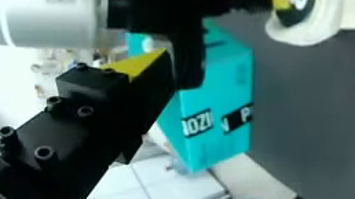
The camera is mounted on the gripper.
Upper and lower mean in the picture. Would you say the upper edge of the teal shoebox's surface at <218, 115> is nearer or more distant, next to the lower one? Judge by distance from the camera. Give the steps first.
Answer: Normal (right, down, forward): (0.42, 0.52, -0.74)
Result: nearer
